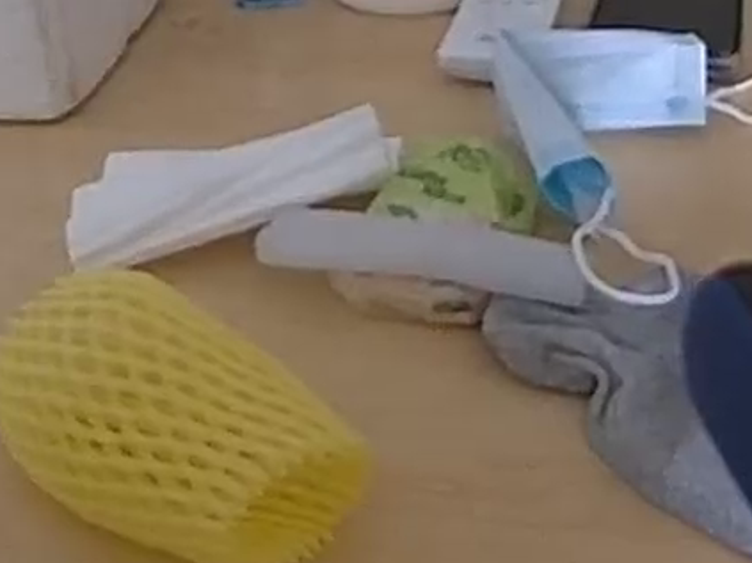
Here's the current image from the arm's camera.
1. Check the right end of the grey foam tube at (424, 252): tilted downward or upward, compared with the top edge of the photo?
Down
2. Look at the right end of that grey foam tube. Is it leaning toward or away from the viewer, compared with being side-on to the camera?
Toward
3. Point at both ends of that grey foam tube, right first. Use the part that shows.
(591, 274) and (258, 226)
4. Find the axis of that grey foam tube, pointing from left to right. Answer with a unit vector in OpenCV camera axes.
[0.95, 0.16, -0.28]
